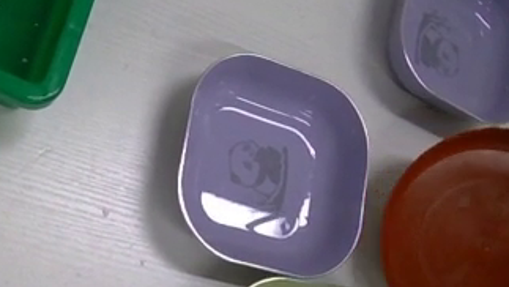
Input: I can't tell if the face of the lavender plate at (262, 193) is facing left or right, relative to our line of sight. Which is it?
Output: right
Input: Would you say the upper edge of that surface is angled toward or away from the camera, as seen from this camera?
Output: away
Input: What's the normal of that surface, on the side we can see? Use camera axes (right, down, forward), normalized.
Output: (0.48, -0.24, -0.84)
